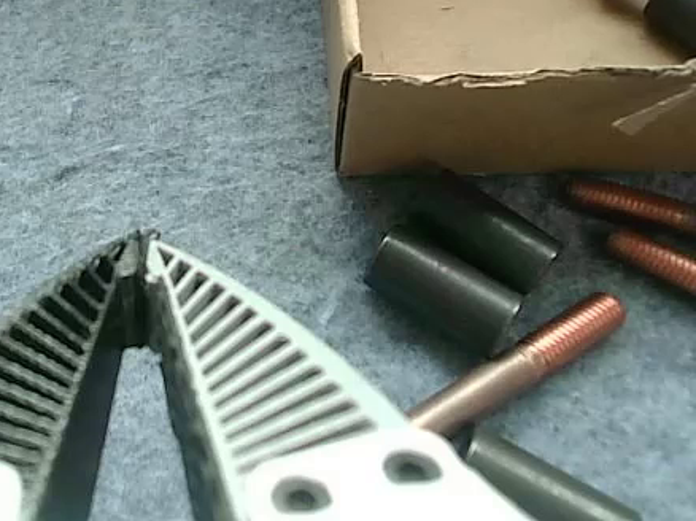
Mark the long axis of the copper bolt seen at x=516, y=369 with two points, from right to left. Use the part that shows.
x=620, y=303 and x=418, y=431

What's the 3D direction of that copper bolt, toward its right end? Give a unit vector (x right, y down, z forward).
[0.82, -0.47, 0.32]

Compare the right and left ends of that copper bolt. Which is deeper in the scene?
the right end

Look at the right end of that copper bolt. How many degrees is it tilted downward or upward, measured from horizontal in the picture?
upward by 32°

